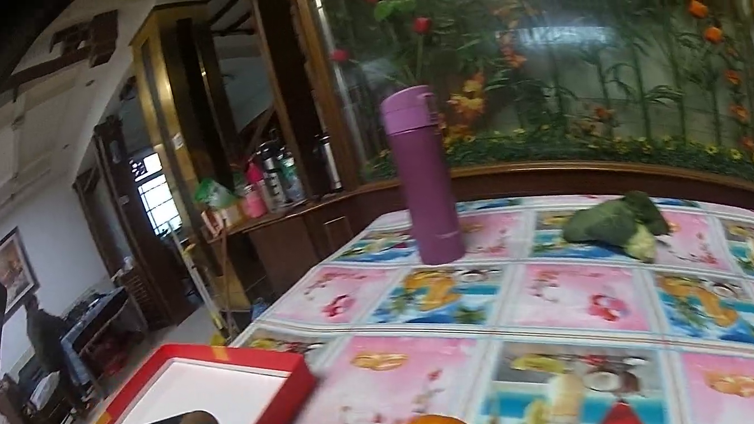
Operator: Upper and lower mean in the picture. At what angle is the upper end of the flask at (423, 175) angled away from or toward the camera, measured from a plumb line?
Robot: toward the camera by 2°
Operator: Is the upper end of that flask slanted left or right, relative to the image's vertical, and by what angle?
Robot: left by 13°
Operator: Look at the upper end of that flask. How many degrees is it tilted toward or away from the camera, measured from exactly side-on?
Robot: toward the camera by 11°
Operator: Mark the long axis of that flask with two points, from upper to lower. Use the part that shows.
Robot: (402, 88) and (443, 264)
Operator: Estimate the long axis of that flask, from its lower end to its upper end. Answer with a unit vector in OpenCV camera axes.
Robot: [-0.28, -0.93, -0.24]
